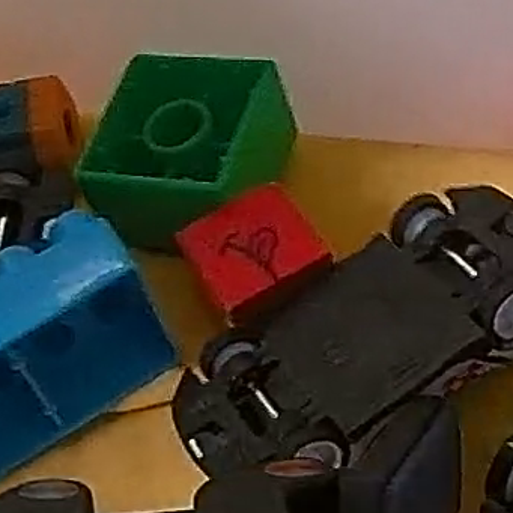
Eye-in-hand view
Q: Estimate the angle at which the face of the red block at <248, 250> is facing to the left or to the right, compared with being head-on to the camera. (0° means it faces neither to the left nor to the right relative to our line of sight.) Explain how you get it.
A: Normal (right, down, forward): (-0.16, -0.63, -0.76)
Result: 12 degrees left
